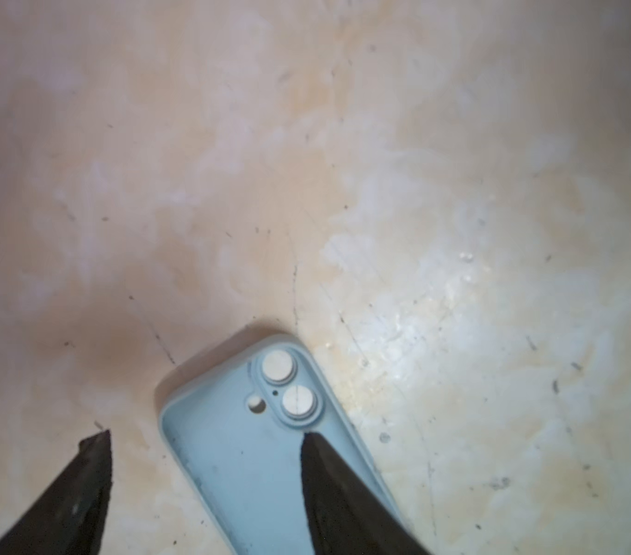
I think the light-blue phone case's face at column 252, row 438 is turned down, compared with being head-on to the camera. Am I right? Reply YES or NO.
YES
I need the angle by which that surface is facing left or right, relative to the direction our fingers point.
left by 6°
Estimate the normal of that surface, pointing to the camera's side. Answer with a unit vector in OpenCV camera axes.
(0.24, 0.14, -0.96)
